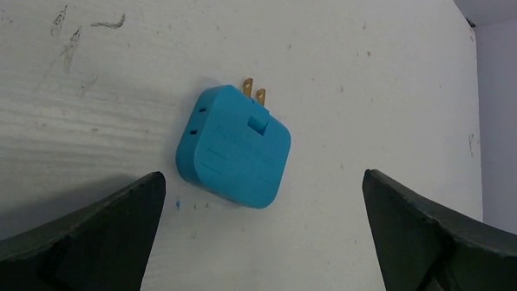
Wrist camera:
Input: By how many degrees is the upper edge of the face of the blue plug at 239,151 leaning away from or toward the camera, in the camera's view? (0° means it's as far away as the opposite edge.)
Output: 0°
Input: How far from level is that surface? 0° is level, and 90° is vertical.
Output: 0°
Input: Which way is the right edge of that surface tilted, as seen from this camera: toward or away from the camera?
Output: away
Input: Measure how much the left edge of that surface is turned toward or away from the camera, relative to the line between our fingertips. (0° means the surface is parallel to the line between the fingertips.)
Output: toward by 48°
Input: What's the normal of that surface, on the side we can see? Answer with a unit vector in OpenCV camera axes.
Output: (0.71, -0.02, -0.70)
